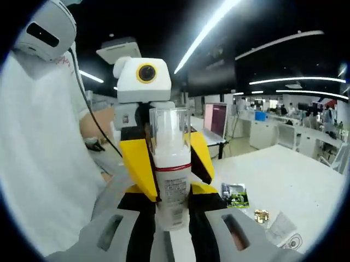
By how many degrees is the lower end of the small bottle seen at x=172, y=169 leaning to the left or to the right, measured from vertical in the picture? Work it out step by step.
Ends: lower x=174, y=230; upper x=170, y=107
Result: 2 deg right
